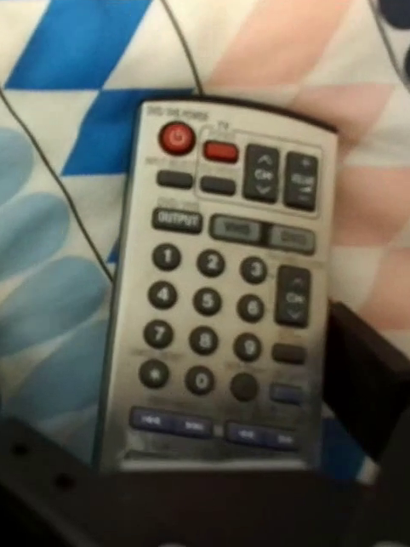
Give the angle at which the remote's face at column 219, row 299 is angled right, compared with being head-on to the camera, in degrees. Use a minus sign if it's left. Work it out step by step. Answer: Normal (right, down, forward): x=0.36, y=-0.08, z=-0.93
Result: 22
